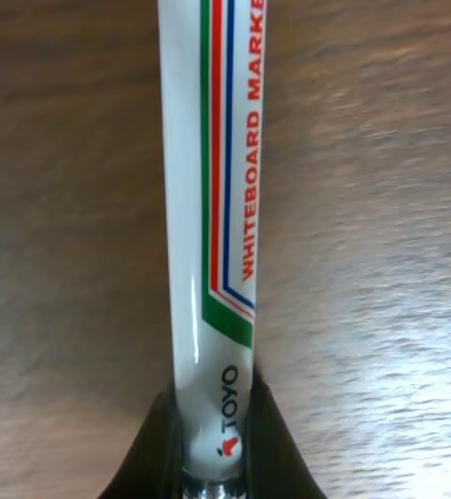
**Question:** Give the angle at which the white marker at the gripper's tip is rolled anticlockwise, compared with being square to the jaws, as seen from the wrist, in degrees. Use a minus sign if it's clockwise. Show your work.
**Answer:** Ends: upper [213, 0]; lower [215, 481]
Axis, lower to upper (right, down, forward): [0.00, -0.96, -0.27]
Fingers: [-0.01, -0.42, 0.91]
Result: 0

